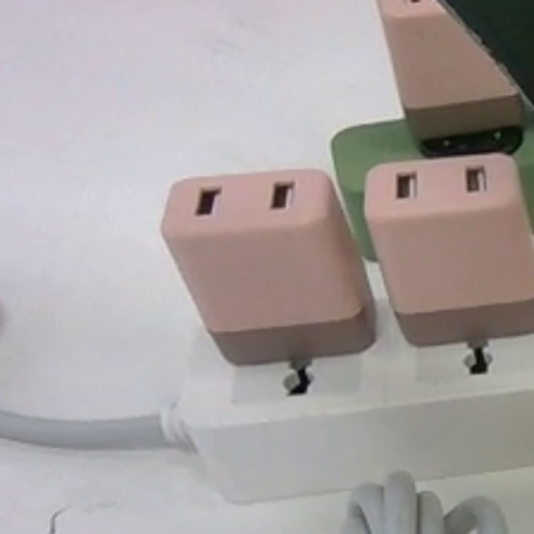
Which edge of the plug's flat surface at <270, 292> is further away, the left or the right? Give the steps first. Normal (right, down, forward): [-0.13, 0.58, -0.80]
Result: left
